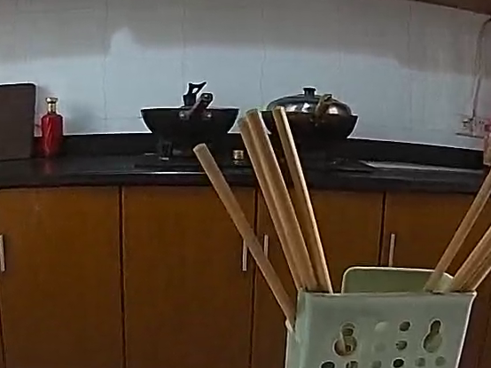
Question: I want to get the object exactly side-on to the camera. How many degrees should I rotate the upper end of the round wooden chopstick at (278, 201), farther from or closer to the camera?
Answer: turn it 19° farther from the camera

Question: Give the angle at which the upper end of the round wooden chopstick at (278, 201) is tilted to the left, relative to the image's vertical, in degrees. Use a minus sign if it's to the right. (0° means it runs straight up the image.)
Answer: 19

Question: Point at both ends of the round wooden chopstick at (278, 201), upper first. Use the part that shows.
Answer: (246, 112) and (308, 291)

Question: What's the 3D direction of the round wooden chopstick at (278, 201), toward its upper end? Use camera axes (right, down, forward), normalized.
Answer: (-0.33, -0.90, -0.27)

